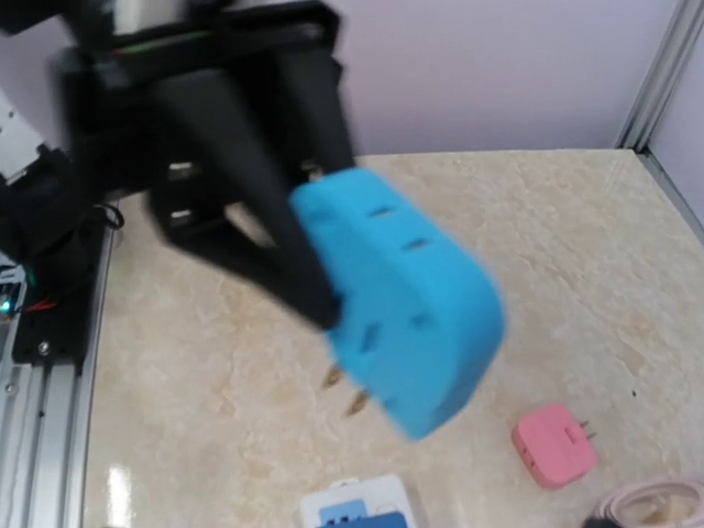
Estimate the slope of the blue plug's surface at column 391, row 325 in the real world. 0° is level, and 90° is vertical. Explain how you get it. Normal (right, down, forward): [-0.78, 0.35, -0.52]
Up: [0.07, -0.66, -0.75]
Result: 84 degrees
